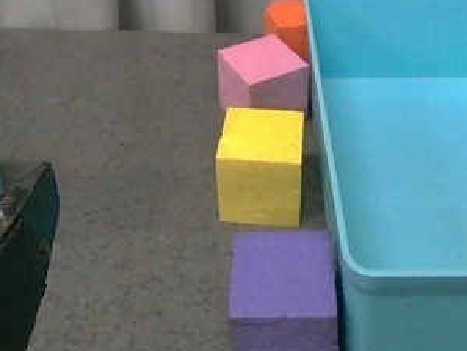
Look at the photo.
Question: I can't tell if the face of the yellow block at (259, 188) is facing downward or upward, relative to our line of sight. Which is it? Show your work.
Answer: Normal (right, down, forward): [-0.14, 0.69, -0.71]
Result: Downward.

